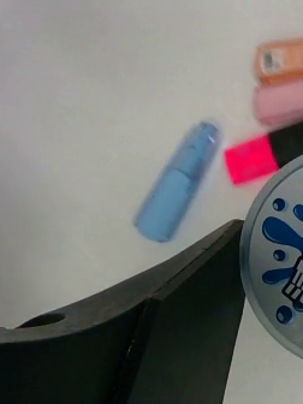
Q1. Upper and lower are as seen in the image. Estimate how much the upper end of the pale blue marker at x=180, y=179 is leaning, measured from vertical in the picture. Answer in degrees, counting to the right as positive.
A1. 30

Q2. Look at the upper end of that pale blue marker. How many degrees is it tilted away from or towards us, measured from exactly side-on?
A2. towards us by 5°

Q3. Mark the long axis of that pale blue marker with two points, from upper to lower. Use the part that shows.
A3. x=212, y=123 and x=146, y=238

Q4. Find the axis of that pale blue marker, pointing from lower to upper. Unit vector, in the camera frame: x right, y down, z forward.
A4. (0.46, -0.88, -0.14)

